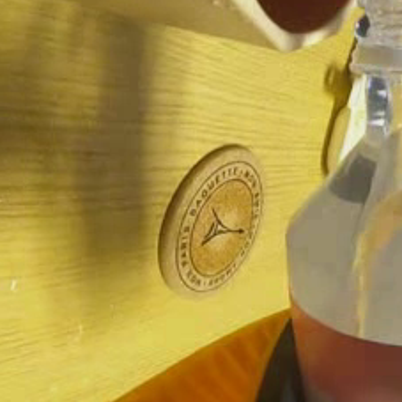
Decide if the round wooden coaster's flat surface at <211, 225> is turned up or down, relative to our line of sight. Down
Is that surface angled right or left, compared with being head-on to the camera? Right
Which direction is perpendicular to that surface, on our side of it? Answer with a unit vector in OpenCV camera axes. (0.80, 0.26, -0.54)
